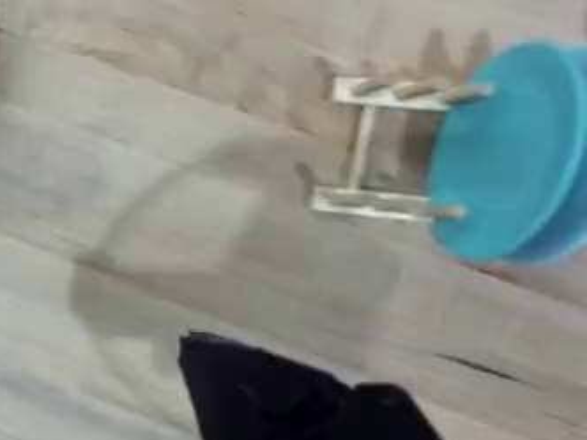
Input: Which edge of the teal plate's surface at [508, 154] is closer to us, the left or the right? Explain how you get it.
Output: Normal (right, down, forward): x=-0.93, y=-0.12, z=-0.34
Result: the right edge
